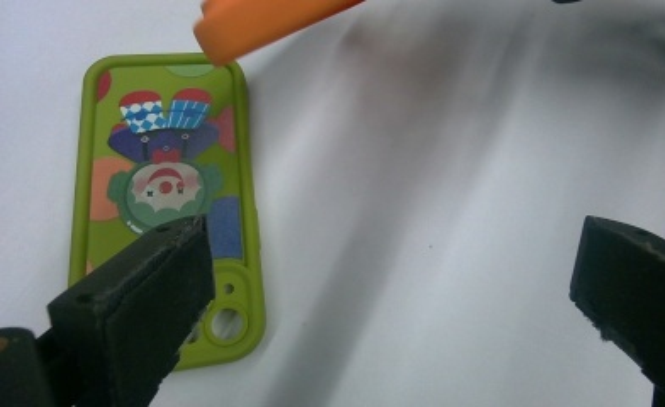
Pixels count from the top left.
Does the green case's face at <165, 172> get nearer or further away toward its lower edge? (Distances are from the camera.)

Nearer

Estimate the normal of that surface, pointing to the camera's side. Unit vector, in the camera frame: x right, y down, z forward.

[0.07, -0.32, -0.95]

